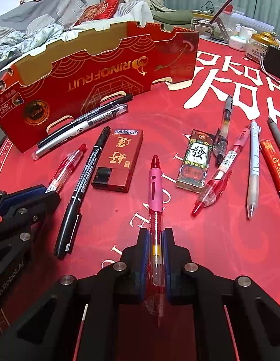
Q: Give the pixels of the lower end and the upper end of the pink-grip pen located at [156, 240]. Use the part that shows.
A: [156, 325] and [155, 155]
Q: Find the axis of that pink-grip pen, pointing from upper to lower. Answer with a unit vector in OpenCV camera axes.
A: x=-0.04, y=0.87, z=-0.48
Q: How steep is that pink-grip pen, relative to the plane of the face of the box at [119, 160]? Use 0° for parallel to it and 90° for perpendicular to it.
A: 1°
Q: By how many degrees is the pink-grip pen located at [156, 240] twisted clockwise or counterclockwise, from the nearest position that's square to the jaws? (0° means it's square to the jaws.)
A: 0°
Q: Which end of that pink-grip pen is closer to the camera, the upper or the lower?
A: the lower end
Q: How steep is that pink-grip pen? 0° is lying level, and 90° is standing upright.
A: 1°
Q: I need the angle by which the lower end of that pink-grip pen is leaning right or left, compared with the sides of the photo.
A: 0°
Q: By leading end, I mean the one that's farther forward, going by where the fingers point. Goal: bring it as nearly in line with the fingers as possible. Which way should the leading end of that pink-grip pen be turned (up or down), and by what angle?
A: turn it 49° down
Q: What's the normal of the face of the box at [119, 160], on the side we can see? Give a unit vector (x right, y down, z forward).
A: x=-0.11, y=-0.50, z=-0.86
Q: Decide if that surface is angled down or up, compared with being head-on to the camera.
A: up
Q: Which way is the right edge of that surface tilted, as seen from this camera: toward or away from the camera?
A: toward the camera
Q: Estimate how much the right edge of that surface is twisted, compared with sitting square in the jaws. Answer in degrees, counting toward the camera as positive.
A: 2
